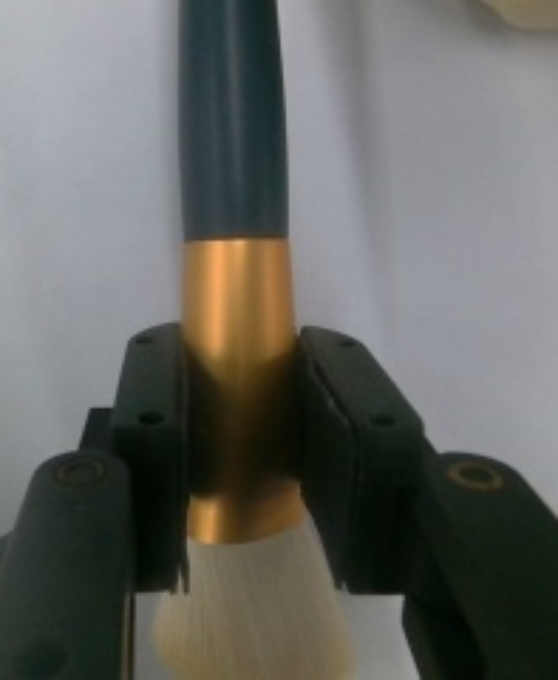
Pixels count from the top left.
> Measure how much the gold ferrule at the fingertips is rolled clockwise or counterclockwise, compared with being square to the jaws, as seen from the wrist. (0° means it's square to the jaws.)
CCW by 3°
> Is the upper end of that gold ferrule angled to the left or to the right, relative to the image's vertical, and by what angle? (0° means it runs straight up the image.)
left by 3°
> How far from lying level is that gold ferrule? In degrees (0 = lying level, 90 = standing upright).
3°
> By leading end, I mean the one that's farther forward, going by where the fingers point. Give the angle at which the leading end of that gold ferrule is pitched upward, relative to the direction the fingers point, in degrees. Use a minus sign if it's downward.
75
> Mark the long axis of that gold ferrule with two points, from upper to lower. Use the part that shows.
(234, 239) and (248, 541)
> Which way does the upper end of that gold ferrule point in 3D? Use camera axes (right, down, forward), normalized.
x=-0.04, y=-1.00, z=-0.07
